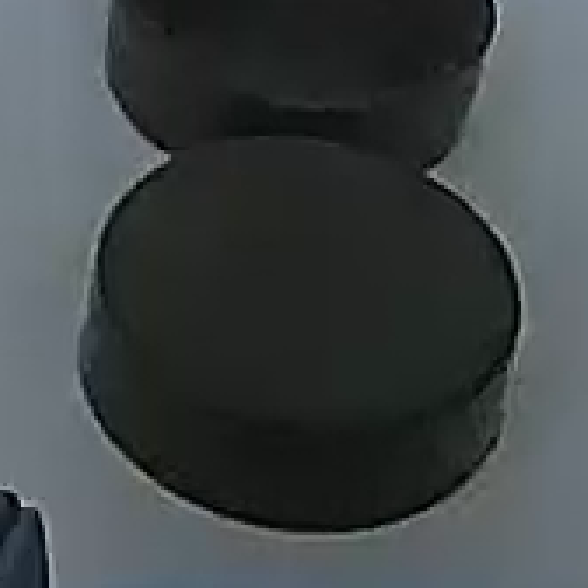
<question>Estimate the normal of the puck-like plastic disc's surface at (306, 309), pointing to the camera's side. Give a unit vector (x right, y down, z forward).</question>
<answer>x=0.14, y=-0.69, z=-0.71</answer>
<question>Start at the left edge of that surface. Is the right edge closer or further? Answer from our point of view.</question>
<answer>Further.</answer>
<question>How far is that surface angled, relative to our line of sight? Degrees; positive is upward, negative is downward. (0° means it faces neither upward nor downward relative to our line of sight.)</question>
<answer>44</answer>
